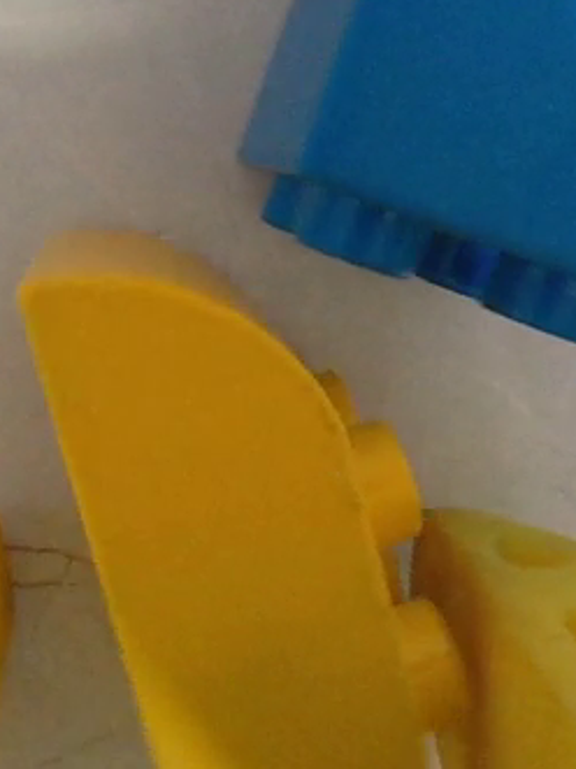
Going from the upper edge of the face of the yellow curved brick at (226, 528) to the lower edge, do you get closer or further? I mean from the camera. further
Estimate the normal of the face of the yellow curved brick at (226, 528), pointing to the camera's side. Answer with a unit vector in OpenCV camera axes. x=0.05, y=0.32, z=-0.95
